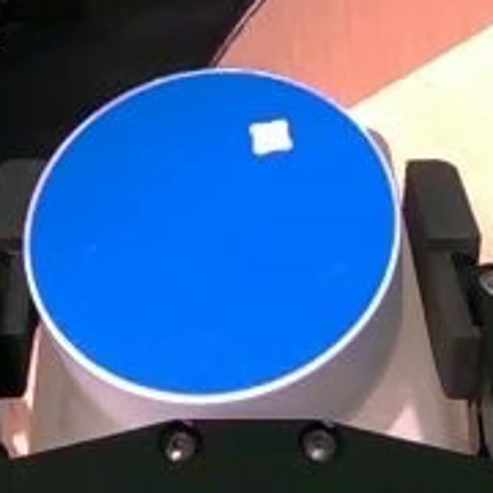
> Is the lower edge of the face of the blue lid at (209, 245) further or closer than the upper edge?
Closer.
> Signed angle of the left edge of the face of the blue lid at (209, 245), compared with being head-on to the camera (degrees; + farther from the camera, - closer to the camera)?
8
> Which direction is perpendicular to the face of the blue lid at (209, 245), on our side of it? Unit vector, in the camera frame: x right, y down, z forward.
(-0.08, -0.58, -0.81)
